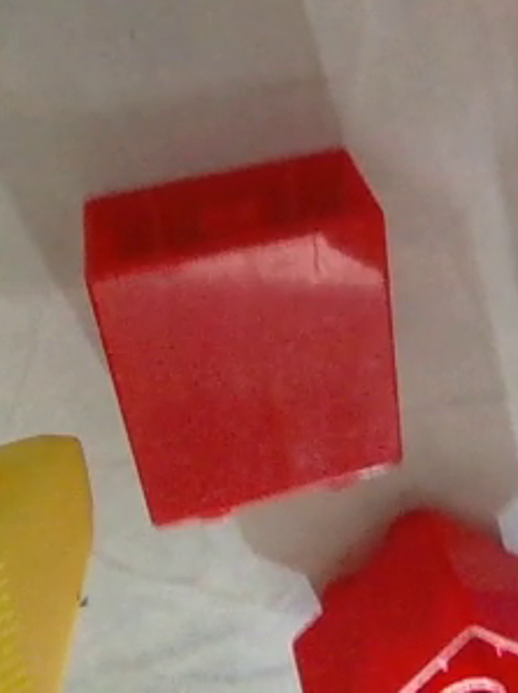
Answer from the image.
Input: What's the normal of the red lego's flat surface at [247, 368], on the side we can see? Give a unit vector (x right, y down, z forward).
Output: x=0.16, y=0.62, z=-0.77
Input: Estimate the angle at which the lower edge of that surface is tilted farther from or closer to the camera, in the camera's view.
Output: 40 degrees farther from the camera
